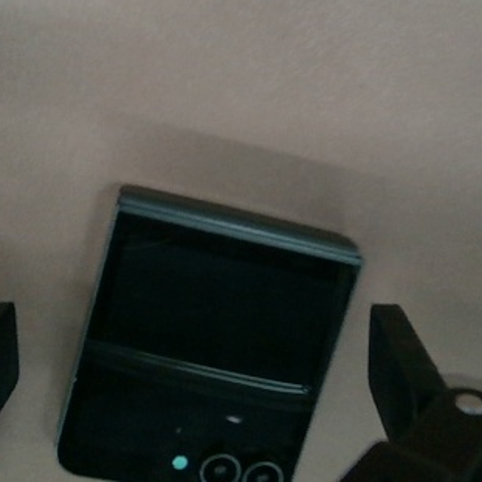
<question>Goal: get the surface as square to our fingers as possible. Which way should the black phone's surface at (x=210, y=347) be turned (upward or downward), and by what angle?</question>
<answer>Turn it 1° upward</answer>
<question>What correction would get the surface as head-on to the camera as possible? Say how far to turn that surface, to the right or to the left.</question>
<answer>Turn it 4° to the left</answer>
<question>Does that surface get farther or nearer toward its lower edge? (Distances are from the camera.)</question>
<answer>Farther</answer>
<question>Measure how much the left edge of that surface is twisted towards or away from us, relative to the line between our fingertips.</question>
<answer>6° towards us</answer>
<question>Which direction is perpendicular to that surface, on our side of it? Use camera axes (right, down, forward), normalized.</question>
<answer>[0.11, 0.30, -0.95]</answer>
